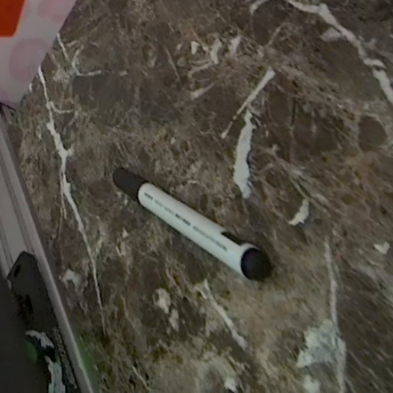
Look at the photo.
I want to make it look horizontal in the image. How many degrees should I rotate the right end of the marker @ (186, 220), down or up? Turn it up by 34°.
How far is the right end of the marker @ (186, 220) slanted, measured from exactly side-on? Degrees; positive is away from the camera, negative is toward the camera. -50
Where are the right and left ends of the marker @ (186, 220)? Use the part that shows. (270, 276) and (113, 172)
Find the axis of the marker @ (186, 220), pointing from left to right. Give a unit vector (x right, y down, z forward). (0.59, 0.28, -0.76)
